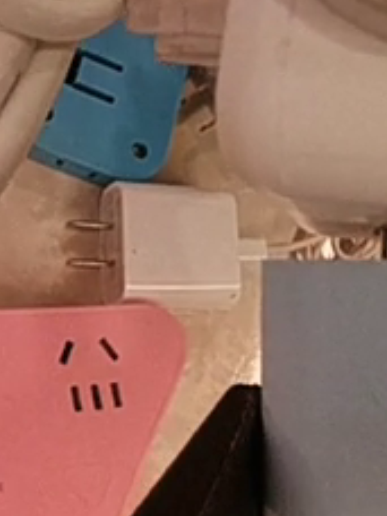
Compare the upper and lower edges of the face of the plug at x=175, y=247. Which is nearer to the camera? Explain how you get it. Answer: Normal (right, down, forward): (0.37, -0.15, -0.92)
Result: Lower
